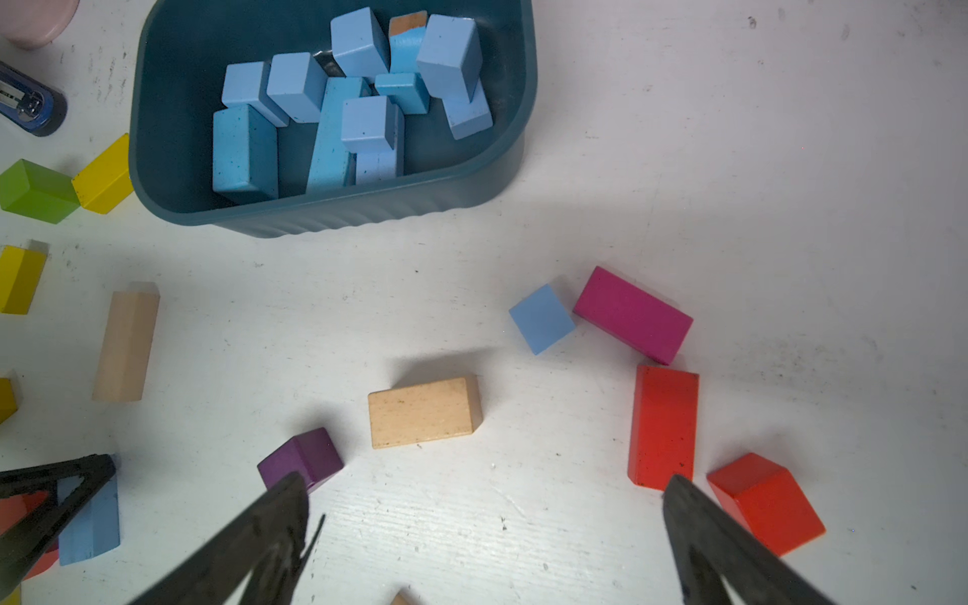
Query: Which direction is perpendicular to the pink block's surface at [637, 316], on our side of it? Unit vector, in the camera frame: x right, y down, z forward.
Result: x=-0.15, y=-0.15, z=-0.98
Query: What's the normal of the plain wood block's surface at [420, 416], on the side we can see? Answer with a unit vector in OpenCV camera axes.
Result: x=-0.15, y=-0.15, z=-0.98
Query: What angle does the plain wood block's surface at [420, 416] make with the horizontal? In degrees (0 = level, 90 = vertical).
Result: 0°
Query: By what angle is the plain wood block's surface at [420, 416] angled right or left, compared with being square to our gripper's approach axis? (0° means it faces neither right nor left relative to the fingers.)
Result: left by 10°
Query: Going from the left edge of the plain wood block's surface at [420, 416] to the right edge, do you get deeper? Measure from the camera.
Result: no
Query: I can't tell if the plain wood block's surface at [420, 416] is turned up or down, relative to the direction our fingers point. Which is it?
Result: up
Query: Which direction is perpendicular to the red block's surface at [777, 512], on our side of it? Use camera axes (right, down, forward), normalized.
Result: x=-0.14, y=-0.10, z=-0.98
